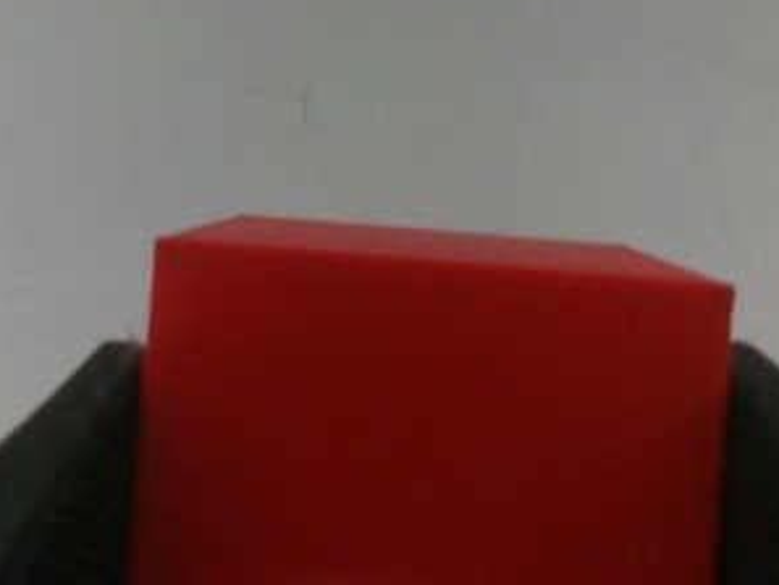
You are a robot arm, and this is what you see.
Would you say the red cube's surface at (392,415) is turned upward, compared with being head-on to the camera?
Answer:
no
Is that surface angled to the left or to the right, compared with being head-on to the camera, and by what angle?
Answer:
3° right
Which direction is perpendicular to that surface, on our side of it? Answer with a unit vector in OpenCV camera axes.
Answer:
(0.04, 0.10, -0.99)
